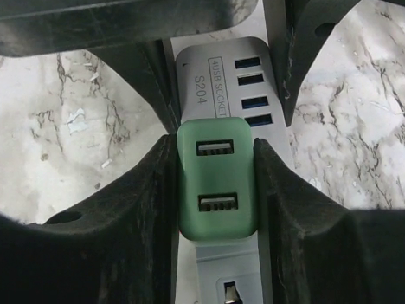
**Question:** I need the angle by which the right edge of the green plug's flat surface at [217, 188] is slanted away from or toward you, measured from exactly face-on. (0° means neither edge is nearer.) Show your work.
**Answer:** Normal (right, down, forward): x=-0.06, y=-0.18, z=-0.98
Result: 1° toward me

